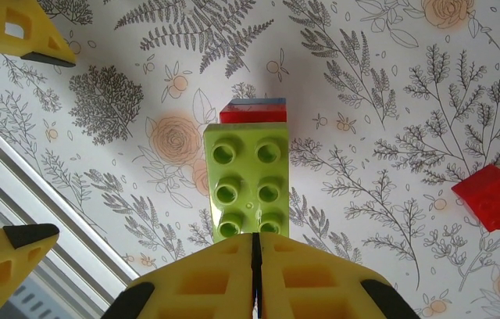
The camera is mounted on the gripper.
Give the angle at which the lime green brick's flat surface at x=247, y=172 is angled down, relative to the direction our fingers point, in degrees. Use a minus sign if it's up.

-8

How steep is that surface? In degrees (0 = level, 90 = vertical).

3°

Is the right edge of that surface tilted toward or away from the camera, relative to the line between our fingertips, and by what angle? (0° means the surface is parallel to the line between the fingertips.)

3° toward

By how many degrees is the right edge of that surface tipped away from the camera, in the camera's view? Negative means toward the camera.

-4

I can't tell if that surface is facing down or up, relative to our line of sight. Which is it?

down

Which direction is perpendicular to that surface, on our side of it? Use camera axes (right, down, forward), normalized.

(-0.06, 0.38, -0.92)

